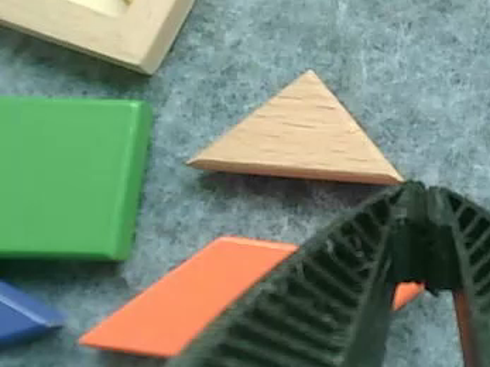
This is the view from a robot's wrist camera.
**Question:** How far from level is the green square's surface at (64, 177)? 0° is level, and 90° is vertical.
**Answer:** 2 degrees

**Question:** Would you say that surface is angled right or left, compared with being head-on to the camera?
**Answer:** left

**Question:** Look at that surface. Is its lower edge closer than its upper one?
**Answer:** yes

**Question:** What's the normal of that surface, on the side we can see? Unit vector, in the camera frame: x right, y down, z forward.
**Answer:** [-0.24, -0.16, -0.96]

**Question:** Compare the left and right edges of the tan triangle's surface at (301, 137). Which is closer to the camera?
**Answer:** the right edge

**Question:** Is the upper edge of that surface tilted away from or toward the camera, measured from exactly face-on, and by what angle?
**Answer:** away from the camera by 12 degrees

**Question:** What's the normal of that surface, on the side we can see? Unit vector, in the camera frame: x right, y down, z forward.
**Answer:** [-0.26, -0.14, -0.96]

